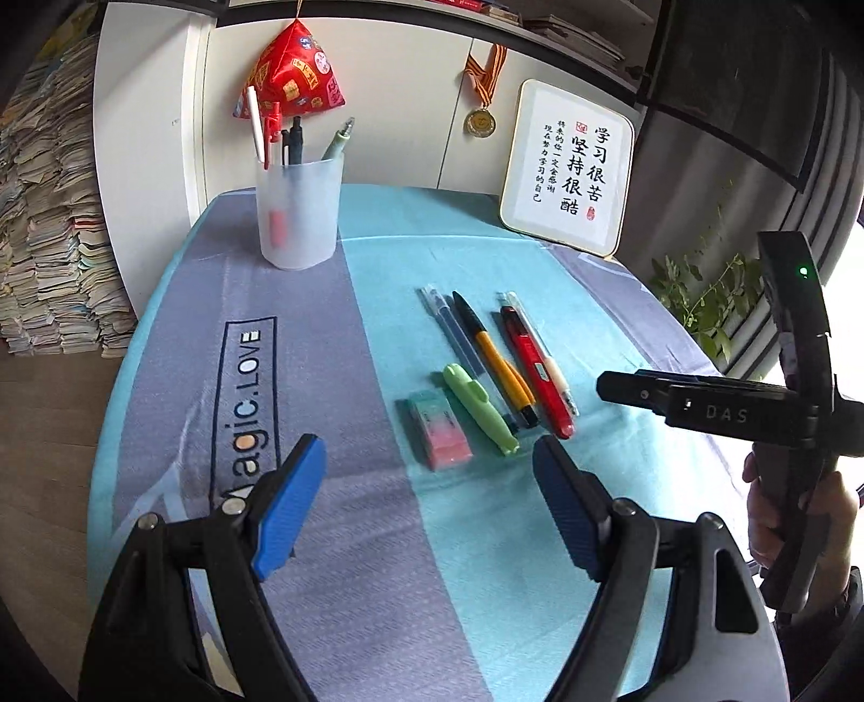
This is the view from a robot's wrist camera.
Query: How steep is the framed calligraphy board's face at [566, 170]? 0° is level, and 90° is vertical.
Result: 65 deg.
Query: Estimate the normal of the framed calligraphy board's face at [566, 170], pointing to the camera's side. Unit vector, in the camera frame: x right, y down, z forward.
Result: (0.06, 0.34, -0.94)
